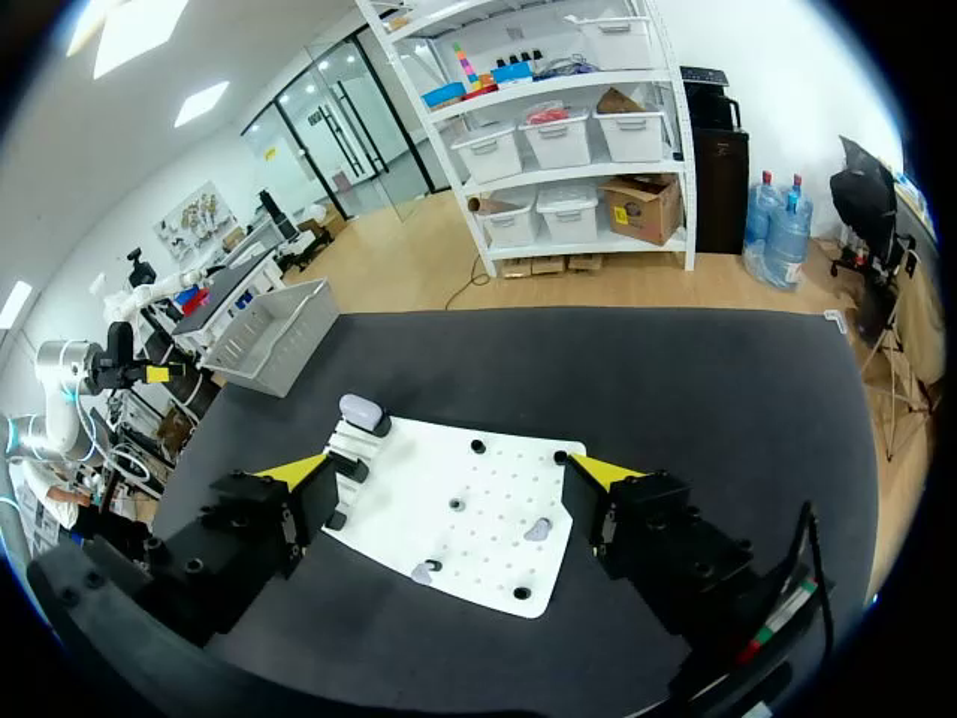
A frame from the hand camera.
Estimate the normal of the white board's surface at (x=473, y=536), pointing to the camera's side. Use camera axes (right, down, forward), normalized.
[-0.32, -0.63, -0.71]
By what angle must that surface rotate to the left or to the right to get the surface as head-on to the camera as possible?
Turn it 19 degrees to the right
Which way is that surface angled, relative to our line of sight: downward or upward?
Upward
